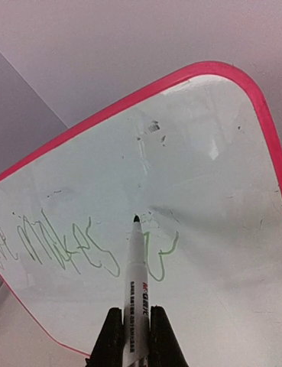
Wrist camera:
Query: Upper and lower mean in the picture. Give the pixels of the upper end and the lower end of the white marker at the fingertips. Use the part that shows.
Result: (x=137, y=215) and (x=136, y=366)
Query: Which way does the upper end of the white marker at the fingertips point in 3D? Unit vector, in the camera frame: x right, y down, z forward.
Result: [-0.01, -0.38, 0.93]
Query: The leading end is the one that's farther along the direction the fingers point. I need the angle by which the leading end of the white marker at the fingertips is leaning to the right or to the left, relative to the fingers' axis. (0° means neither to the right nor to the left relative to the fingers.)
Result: 0°
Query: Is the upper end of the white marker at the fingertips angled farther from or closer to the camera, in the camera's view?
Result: Farther
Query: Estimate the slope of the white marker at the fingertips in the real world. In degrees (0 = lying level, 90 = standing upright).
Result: 12°
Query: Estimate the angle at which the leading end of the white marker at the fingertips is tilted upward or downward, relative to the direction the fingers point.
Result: 4° down
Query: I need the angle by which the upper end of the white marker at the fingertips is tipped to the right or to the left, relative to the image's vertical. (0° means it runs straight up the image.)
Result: 0°
